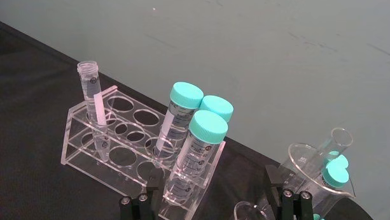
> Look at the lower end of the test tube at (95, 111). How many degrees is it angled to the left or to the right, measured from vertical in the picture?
Right by 10°.
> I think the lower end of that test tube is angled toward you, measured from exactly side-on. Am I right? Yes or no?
No.
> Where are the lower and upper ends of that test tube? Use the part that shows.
(105, 161) and (86, 61)
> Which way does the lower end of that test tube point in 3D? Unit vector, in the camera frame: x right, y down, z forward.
x=-0.02, y=0.85, z=0.53
